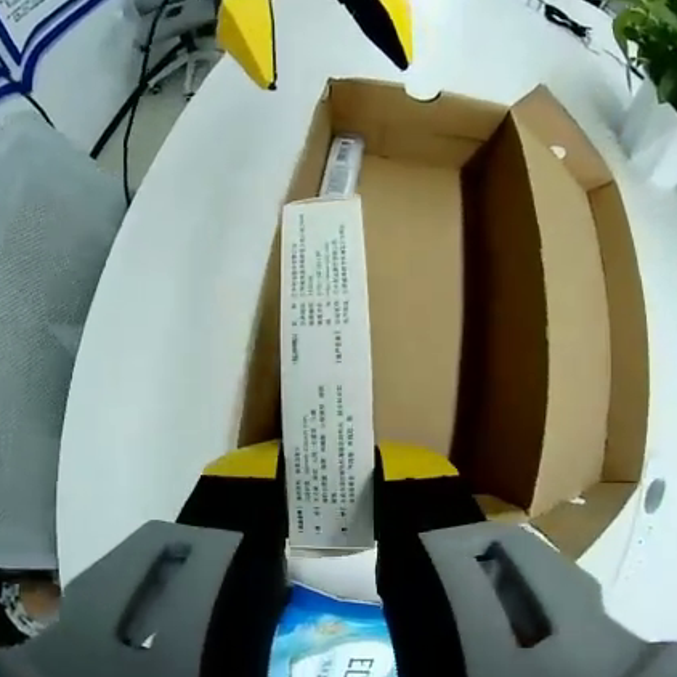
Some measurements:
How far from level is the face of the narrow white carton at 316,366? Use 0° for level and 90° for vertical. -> 4°.
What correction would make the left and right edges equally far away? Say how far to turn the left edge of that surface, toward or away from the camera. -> Turn it toward the camera by 6°.
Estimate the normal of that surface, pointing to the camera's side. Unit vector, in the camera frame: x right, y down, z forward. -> (-0.04, -0.15, -0.99)
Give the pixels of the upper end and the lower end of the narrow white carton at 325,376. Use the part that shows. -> 319,198 and 334,550
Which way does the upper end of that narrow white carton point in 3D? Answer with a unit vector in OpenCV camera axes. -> (-0.05, -0.99, 0.15)
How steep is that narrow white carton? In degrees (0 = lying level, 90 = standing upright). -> 4°.
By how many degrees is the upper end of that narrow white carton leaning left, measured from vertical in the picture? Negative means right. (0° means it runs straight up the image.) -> 2
